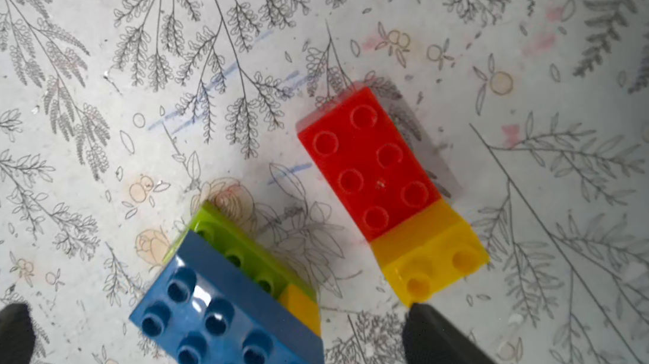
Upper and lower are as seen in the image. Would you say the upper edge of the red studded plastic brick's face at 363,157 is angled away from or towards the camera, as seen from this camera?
Towards

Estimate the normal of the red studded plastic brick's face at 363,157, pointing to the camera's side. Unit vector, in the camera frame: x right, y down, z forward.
(0.13, 0.30, -0.95)

